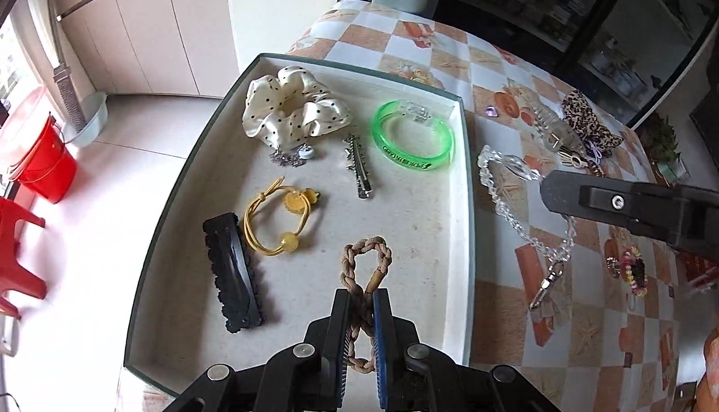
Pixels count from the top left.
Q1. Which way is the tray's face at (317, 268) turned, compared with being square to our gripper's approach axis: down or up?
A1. up

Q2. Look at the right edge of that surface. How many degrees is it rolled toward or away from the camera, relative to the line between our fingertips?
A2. 9° away from the camera

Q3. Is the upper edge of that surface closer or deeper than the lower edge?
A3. deeper

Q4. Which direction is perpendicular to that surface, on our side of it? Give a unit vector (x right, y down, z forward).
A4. [0.17, -0.45, -0.88]

